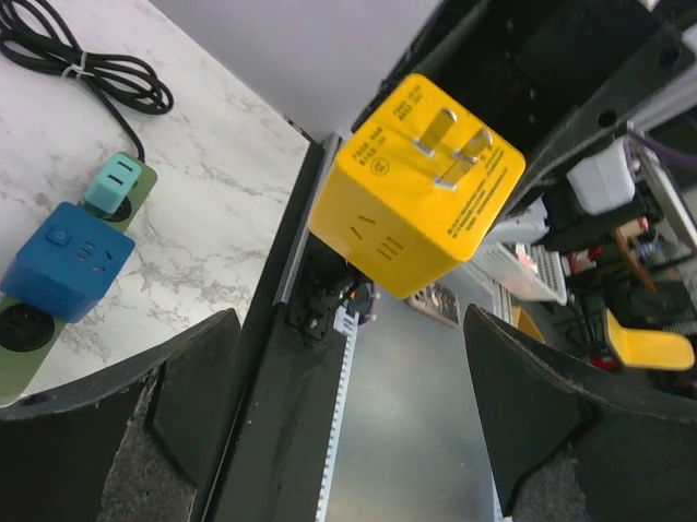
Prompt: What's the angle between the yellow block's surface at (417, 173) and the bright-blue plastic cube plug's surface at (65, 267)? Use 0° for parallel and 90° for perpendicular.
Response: 30°

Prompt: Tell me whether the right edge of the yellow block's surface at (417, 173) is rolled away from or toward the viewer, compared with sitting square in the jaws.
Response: away from the viewer

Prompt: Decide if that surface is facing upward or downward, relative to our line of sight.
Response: upward

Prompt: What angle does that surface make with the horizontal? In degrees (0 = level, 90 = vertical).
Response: 29°

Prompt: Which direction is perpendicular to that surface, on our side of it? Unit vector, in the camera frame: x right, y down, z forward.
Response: x=0.27, y=-0.35, z=-0.90

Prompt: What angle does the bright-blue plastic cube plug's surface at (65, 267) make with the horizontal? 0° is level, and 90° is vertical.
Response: 1°

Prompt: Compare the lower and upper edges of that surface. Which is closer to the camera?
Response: the lower edge

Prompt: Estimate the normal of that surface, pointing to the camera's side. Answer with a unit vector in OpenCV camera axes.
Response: x=0.70, y=-0.38, z=-0.61

